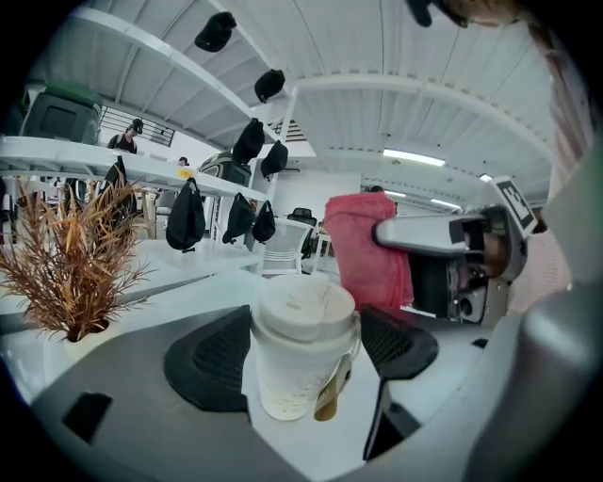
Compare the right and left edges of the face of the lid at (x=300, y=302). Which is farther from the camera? the right edge
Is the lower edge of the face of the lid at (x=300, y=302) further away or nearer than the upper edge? nearer
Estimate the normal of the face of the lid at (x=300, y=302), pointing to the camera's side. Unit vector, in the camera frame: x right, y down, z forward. [0.15, -0.96, -0.24]
